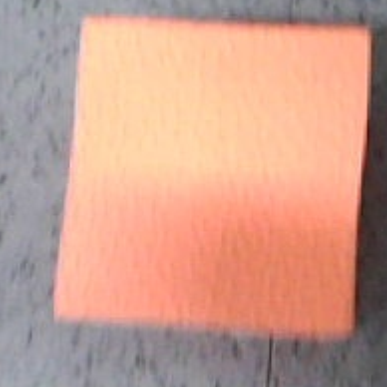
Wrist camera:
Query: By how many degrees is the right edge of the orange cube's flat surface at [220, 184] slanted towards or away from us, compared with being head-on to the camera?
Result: 5° towards us.
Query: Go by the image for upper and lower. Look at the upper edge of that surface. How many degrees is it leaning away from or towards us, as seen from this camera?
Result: 8° away from us.
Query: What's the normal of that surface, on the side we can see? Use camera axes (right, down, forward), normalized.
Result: [-0.12, -0.13, -0.98]
